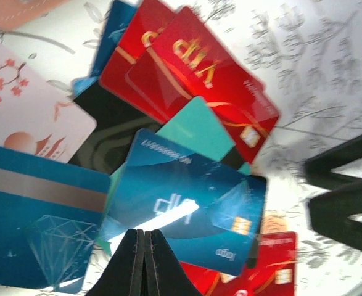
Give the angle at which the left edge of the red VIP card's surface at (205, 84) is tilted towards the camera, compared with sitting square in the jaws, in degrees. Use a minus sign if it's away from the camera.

22

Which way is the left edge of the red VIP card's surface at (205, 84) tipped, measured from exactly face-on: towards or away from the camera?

towards the camera

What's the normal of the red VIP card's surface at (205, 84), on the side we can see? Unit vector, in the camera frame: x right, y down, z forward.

[0.50, -0.02, -0.87]

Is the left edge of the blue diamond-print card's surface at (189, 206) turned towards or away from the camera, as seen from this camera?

towards the camera

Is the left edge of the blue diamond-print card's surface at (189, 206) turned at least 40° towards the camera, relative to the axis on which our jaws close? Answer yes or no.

no

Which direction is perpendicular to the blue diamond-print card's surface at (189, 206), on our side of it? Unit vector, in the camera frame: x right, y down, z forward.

[0.48, 0.02, -0.88]

